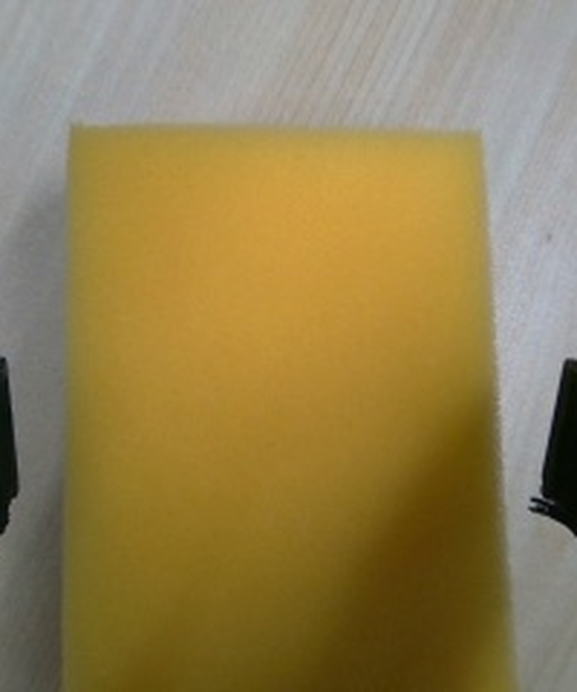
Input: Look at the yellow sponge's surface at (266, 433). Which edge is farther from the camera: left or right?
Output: the right edge
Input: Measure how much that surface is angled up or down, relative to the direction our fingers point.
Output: 23° up
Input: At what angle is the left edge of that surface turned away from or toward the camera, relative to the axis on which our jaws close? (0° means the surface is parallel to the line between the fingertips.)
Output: 5° toward the camera
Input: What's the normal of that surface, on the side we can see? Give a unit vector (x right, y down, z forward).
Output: [0.19, -0.09, -0.98]
